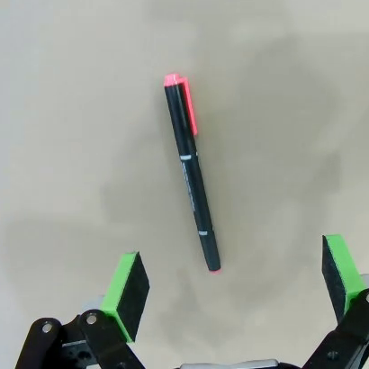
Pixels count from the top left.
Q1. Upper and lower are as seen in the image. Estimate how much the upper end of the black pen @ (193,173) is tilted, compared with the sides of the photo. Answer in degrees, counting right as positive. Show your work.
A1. Ends: upper (174,73); lower (214,273)
Result: -11

